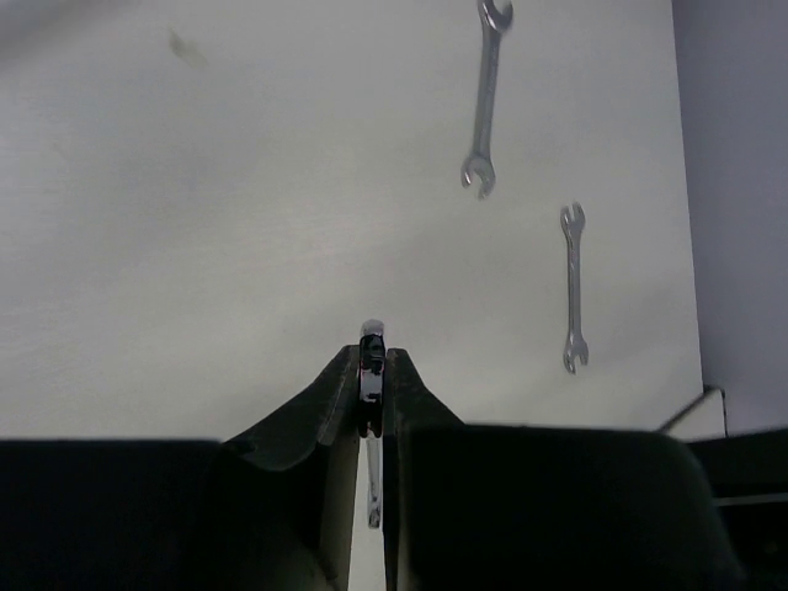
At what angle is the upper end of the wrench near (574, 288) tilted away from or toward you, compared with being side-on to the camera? 4 degrees toward me
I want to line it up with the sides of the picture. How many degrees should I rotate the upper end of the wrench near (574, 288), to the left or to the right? turn it 1 degree to the right
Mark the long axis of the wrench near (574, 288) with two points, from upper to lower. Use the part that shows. (572, 202) and (576, 373)
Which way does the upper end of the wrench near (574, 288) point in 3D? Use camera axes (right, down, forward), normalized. [-0.06, -1.00, -0.07]
